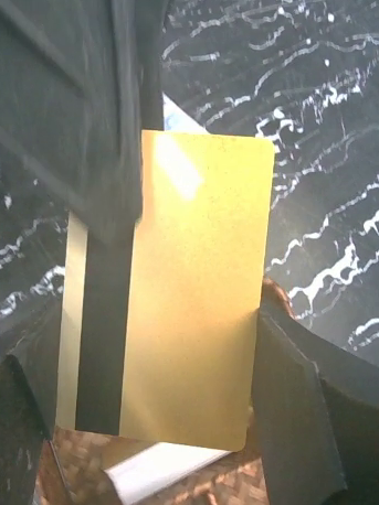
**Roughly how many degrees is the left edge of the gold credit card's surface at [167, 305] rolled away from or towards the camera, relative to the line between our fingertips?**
5 degrees away

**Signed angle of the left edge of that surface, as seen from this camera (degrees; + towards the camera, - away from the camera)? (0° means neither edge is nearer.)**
-3

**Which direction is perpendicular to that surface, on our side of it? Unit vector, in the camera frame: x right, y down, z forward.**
(-0.01, 0.02, -1.00)

